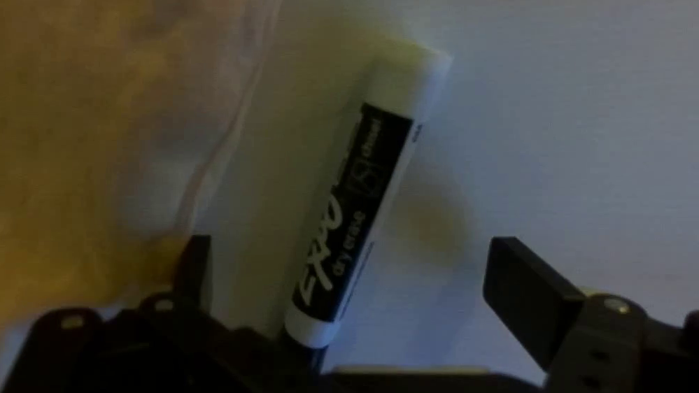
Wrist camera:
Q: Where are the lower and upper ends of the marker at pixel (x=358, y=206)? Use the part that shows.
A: (x=299, y=363) and (x=419, y=47)
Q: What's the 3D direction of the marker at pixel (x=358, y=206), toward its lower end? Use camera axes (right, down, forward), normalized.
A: (-0.34, 0.92, 0.22)
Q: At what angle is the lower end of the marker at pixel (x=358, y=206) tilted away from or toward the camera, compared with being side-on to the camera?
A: away from the camera by 15 degrees
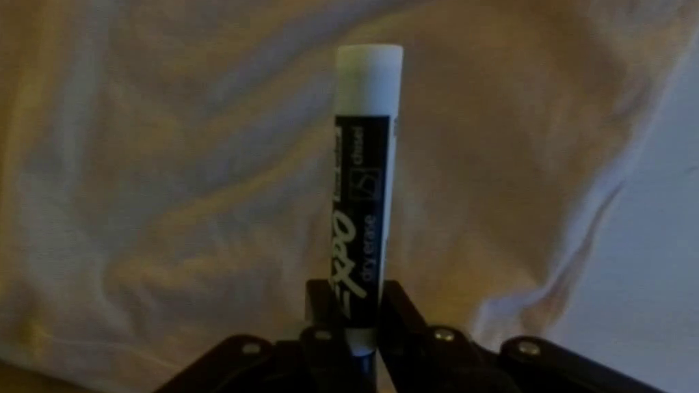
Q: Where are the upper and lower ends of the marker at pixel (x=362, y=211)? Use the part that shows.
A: (x=371, y=44) and (x=353, y=369)
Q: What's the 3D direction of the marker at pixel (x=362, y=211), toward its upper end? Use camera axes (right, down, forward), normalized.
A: (0.04, -0.97, -0.23)
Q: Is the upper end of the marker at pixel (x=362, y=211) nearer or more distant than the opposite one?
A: nearer
